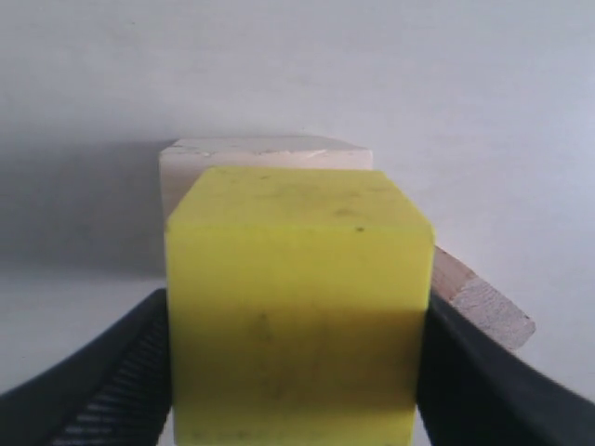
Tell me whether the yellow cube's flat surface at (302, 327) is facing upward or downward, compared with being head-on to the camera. down
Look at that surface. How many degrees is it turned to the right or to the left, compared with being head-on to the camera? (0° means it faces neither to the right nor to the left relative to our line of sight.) 5 deg right
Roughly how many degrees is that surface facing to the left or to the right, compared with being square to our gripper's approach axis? 4 deg right
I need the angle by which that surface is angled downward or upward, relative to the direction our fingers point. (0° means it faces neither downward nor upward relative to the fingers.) 7 deg up
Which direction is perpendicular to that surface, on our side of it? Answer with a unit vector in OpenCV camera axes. (0.07, 0.28, -0.96)
